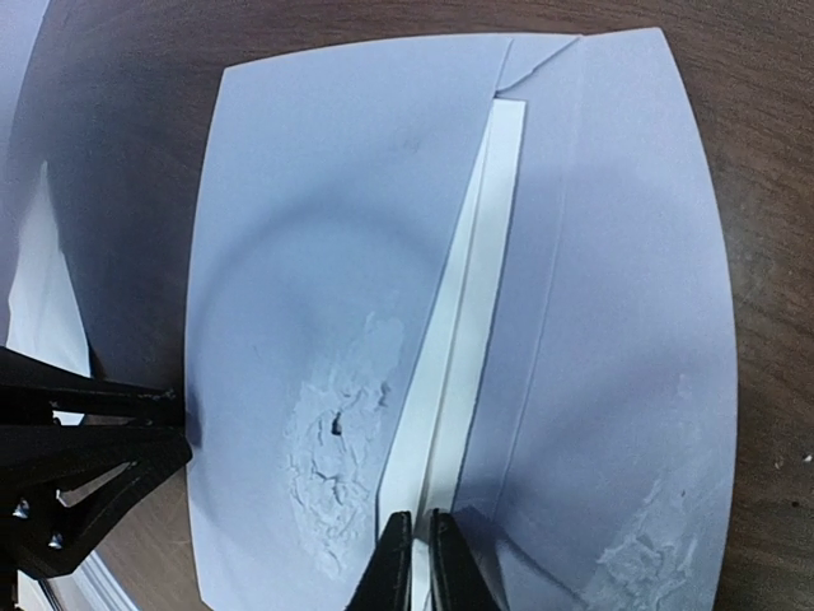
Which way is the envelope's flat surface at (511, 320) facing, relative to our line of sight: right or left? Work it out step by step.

Normal (right, down, forward): (-0.47, 0.04, -0.88)
Result: Left.

